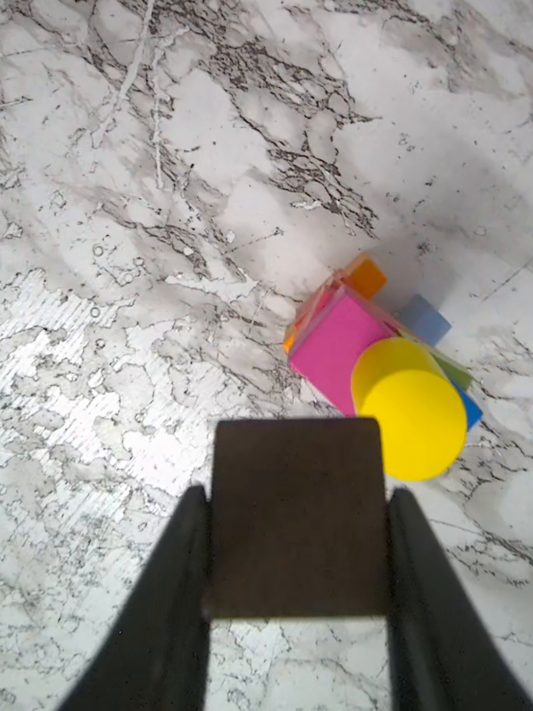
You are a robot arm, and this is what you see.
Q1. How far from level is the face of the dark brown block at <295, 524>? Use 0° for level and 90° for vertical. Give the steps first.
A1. Normal (right, down, forward): (-0.09, -0.34, -0.94)
Up: (-0.09, 0.27, -0.96)
Result: 36 degrees

